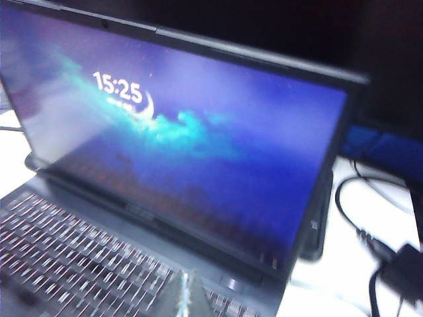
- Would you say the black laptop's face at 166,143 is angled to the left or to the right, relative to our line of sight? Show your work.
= Normal (right, down, forward): x=-0.47, y=0.57, z=-0.67
Result: left
